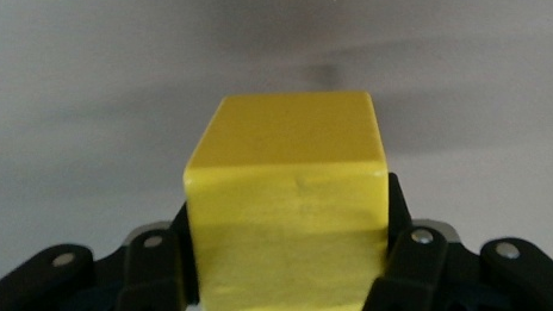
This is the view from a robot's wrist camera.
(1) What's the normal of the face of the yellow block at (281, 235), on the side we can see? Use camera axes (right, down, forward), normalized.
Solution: x=-0.09, y=0.45, z=-0.89
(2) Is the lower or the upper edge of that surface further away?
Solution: Lower
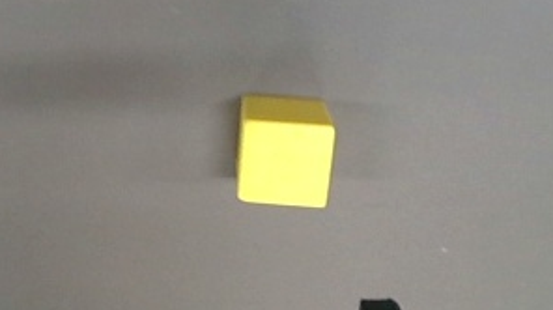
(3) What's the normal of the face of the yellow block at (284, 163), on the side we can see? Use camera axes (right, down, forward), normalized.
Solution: x=0.00, y=0.35, z=-0.93
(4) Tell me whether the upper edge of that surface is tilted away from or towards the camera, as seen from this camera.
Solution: Towards
